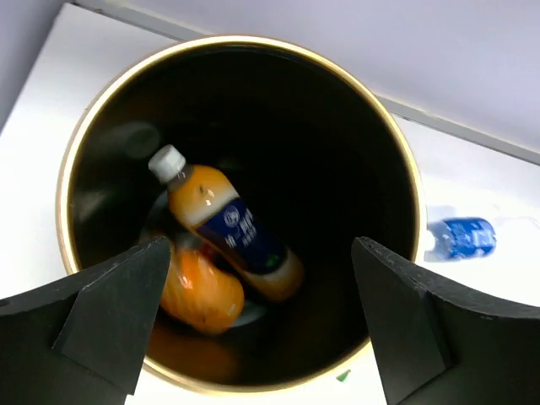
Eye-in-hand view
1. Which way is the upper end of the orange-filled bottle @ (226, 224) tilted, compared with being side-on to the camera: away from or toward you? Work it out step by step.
Ends: upper (156, 153); lower (294, 292)
Axis, lower to upper (right, down, forward): x=-0.66, y=-0.72, z=-0.23
Result: toward me
